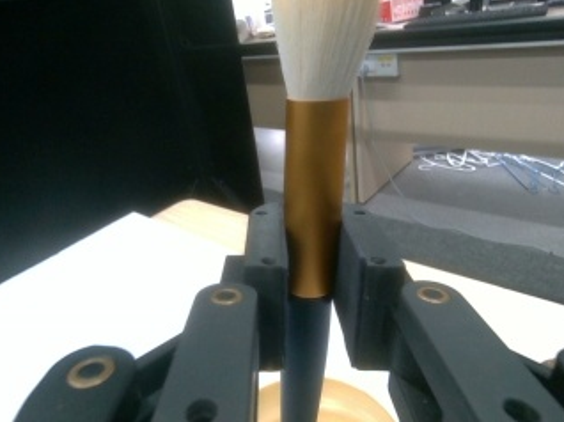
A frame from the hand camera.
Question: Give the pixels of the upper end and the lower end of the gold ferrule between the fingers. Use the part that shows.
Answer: x=317, y=100 and x=308, y=297

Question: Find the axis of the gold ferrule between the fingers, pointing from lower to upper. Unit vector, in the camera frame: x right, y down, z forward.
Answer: x=0.02, y=-0.96, z=-0.28

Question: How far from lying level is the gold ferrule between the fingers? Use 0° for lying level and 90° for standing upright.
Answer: 75°

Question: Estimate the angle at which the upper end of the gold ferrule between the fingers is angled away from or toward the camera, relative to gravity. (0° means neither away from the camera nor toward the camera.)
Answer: Away by 13°

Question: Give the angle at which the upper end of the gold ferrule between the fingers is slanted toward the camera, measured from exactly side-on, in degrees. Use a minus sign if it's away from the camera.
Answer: 15

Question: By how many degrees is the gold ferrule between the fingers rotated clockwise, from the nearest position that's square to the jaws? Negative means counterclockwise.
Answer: 0

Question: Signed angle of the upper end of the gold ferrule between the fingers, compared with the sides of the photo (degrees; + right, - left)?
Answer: 3

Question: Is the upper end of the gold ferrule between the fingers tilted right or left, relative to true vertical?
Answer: Right

